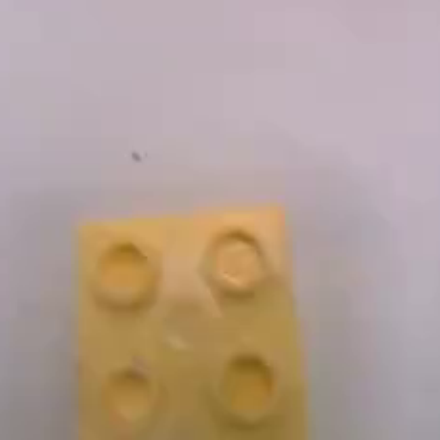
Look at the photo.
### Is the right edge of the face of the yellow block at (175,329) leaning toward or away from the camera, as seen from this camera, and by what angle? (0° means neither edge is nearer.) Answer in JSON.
{"direction": "toward", "degrees": 4}

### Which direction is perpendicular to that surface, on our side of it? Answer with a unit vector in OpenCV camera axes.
(-0.02, -0.15, -0.99)

